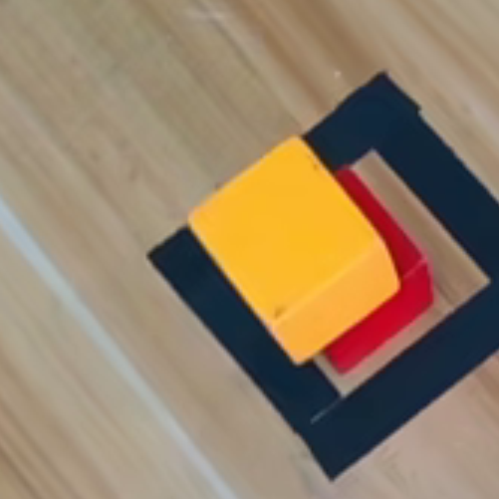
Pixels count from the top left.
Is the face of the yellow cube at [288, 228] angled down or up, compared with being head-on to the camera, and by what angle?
up by 23 degrees
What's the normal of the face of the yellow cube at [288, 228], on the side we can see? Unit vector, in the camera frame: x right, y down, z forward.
[-0.22, -0.37, -0.90]
